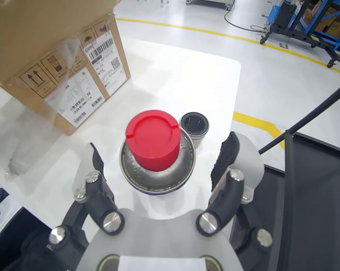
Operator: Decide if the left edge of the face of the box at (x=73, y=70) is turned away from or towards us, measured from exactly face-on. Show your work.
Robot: Normal (right, down, forward): [0.87, 0.46, -0.16]
Result: Towards.
